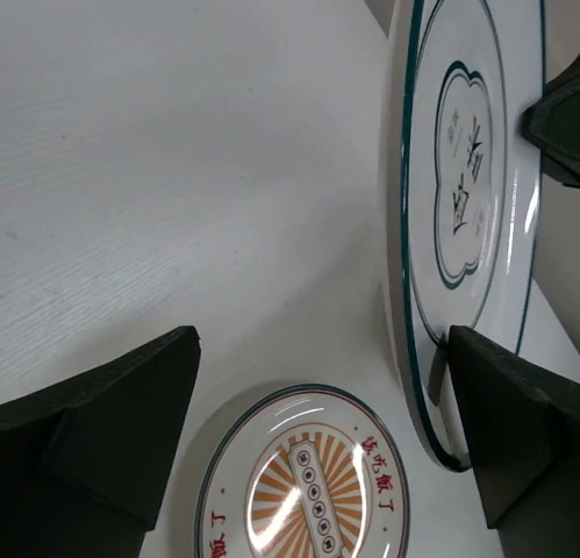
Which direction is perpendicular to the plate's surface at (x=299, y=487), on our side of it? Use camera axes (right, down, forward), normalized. [0.52, -0.28, -0.81]
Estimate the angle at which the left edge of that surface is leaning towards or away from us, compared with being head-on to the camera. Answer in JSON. {"direction": "towards", "degrees": 33}
